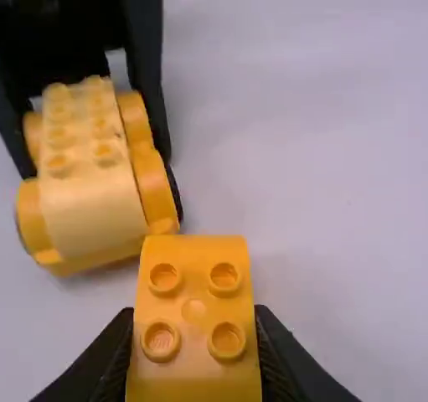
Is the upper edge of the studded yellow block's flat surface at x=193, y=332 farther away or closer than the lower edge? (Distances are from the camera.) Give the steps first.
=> Normal (right, down, forward): x=0.05, y=-0.60, z=-0.80
Result: Farther away.
